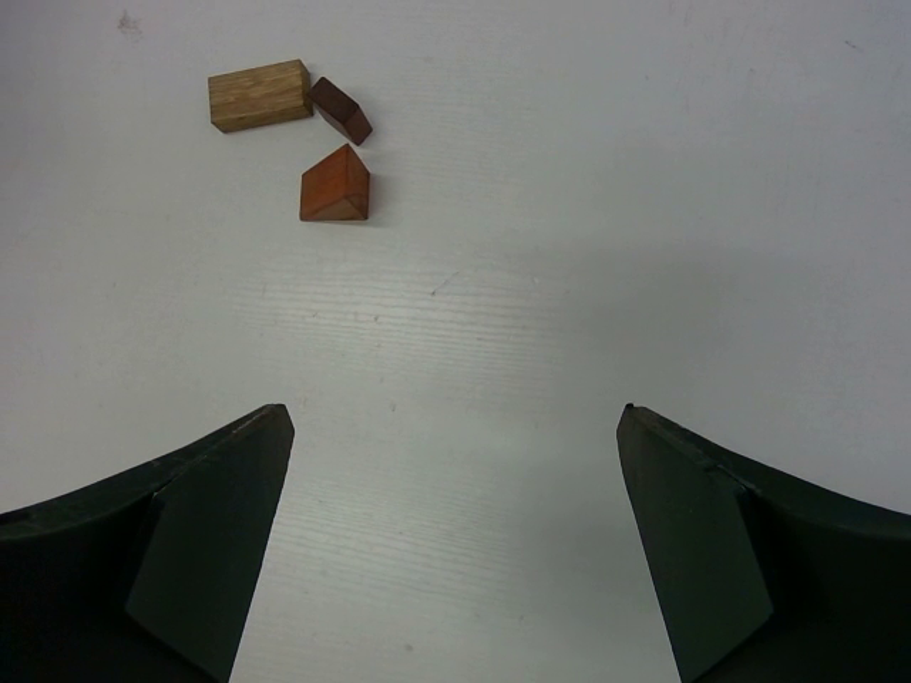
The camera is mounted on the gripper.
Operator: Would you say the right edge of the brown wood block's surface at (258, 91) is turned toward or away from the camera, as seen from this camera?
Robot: Toward
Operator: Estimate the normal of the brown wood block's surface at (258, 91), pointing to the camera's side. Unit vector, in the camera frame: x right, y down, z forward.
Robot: x=-0.12, y=-0.07, z=-0.99
